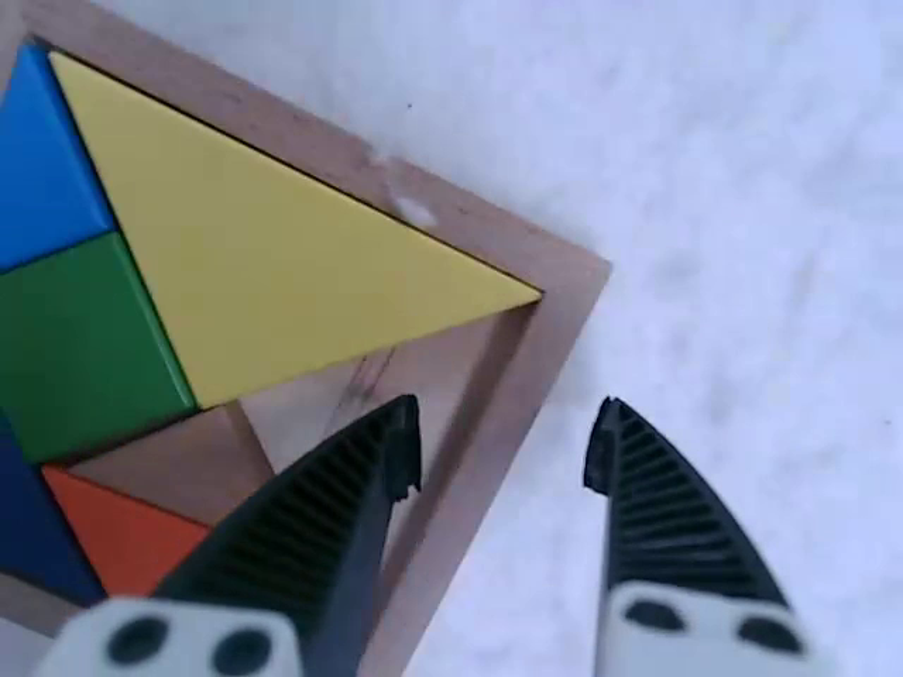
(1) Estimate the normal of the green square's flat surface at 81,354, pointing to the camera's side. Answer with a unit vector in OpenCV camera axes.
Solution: (-0.05, 0.16, -0.99)
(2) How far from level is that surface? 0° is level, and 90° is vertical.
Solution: 1°
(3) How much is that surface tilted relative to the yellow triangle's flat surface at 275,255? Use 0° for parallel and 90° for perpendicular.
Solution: 1°
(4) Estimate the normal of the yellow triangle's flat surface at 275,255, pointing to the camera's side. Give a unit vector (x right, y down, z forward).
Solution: (-0.04, 0.16, -0.99)
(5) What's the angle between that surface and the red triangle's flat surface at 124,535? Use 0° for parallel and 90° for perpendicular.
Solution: 2°
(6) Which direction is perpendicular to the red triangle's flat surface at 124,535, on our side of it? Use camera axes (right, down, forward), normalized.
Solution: (-0.01, 0.18, -0.98)
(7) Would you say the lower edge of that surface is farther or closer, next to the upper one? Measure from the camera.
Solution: farther
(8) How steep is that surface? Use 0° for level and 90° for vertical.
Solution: 2°
